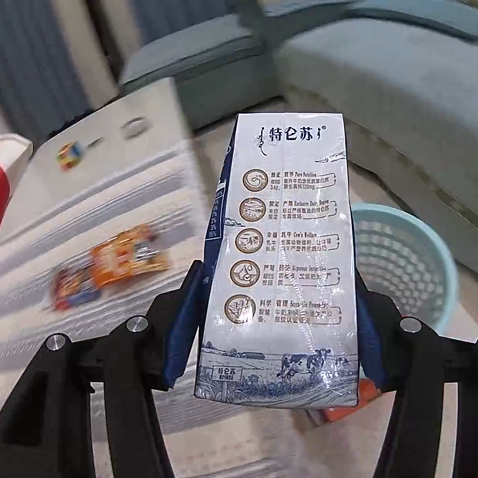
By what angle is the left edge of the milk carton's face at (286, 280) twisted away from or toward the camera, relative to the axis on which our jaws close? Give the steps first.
Normal (right, down, forward): [-0.17, -0.39, -0.90]
Line between the fingertips: [0.99, 0.01, -0.13]
Result: 4° away
